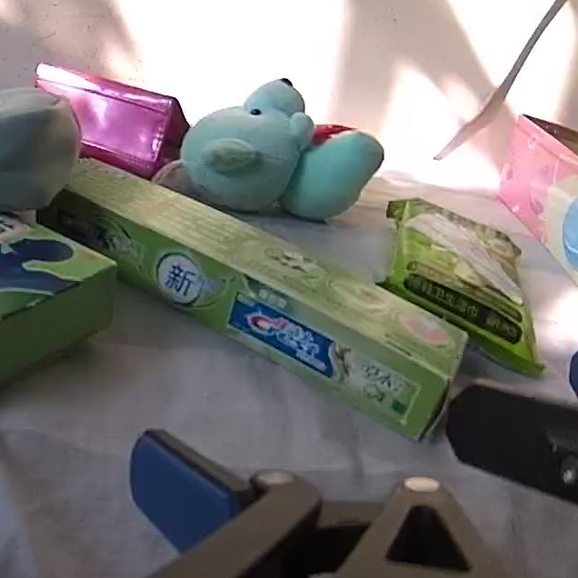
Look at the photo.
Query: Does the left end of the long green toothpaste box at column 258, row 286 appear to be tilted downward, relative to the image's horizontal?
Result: no
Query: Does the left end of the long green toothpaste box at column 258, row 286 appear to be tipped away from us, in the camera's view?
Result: yes
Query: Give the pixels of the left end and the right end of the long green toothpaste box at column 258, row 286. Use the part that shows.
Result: column 55, row 185 and column 451, row 397
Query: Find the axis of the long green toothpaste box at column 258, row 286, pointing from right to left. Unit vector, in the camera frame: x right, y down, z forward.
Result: x=-0.88, y=-0.44, z=0.20
